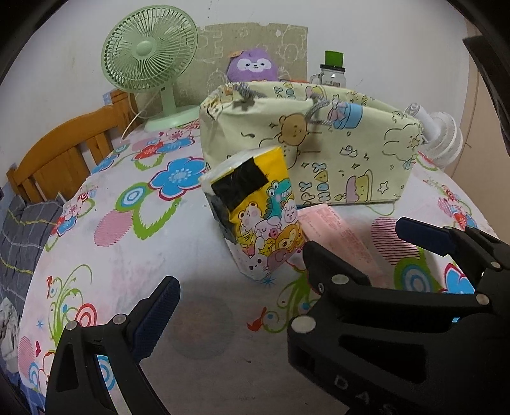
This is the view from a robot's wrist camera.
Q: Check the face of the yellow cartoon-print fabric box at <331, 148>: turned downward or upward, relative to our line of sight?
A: down
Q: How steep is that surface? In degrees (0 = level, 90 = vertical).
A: 89°
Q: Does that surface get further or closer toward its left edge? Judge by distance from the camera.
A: closer
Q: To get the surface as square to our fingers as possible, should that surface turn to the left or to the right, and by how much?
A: turn it left by 7°
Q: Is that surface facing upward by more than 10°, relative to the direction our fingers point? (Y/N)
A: N
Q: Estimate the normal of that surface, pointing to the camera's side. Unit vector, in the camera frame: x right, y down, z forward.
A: [0.10, 0.68, -0.73]
